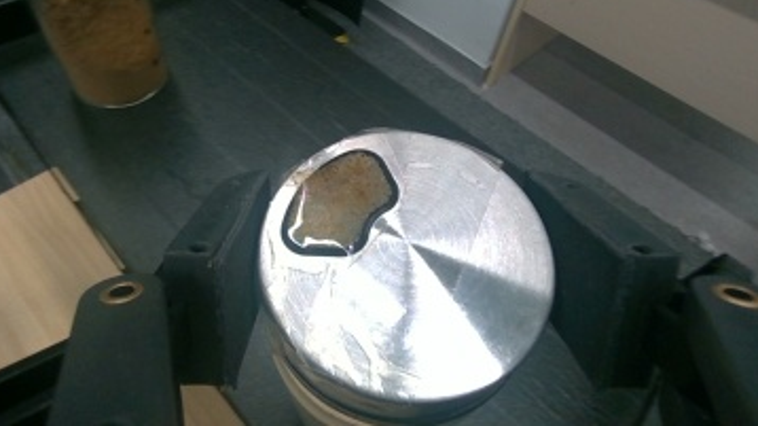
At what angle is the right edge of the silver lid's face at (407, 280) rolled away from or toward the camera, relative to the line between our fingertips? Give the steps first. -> Normal (right, down, forward): (0.04, -0.49, -0.87)
Line between the fingertips: (1.00, 0.00, 0.06)
Result: 1 degree toward
